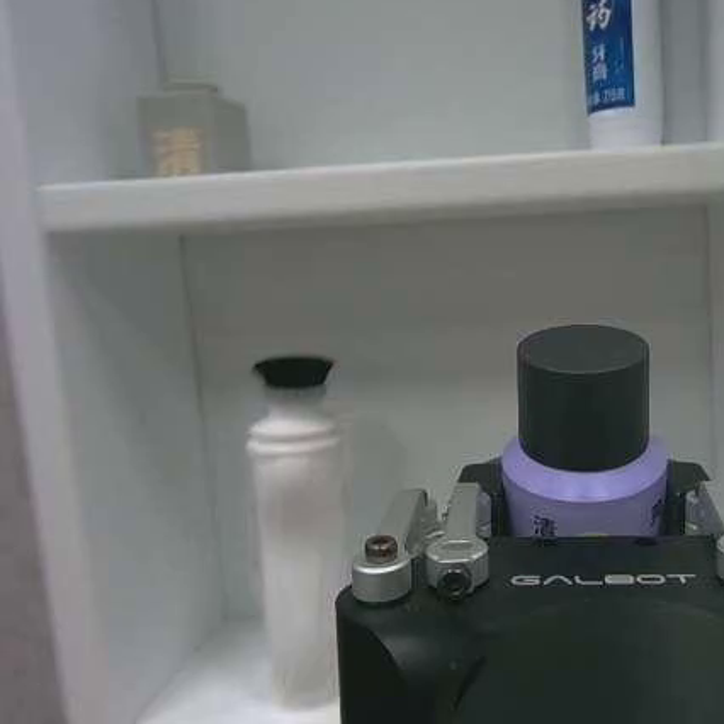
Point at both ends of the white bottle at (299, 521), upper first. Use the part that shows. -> (297, 357) and (302, 707)
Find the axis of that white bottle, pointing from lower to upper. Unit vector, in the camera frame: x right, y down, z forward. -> x=-0.01, y=-0.99, z=-0.10
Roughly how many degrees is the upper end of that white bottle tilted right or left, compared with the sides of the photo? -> left by 1 degree
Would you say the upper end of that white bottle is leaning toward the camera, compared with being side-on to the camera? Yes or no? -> yes
